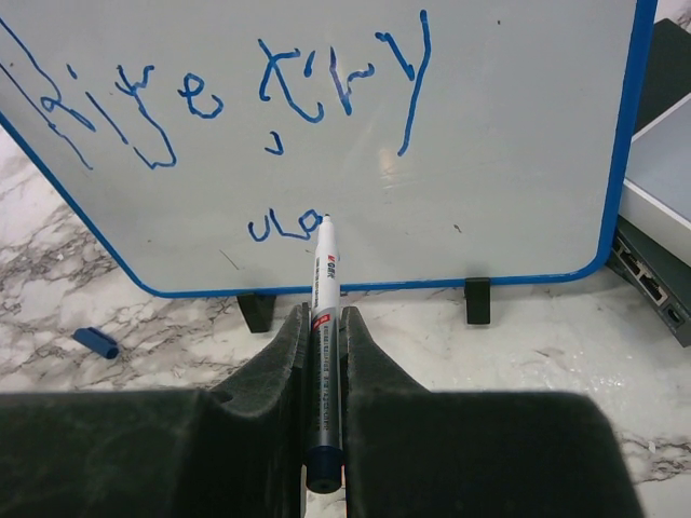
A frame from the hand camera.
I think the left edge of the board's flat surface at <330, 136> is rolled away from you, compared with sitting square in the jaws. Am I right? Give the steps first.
Normal (right, down, forward): x=-0.18, y=0.68, z=-0.71
Line between the fingertips: x=1.00, y=-0.02, z=-0.02
Result: Yes.
